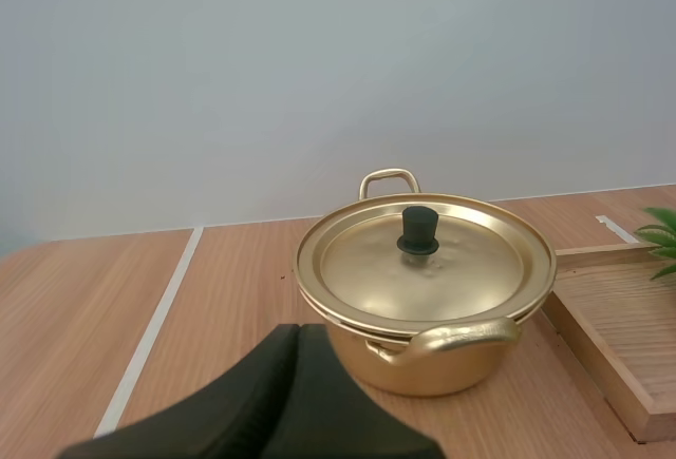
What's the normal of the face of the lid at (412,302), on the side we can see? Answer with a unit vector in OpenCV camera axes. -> x=-0.10, y=-0.86, z=-0.50
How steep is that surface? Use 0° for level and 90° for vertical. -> 2°.
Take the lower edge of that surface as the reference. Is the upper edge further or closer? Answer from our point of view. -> Further.
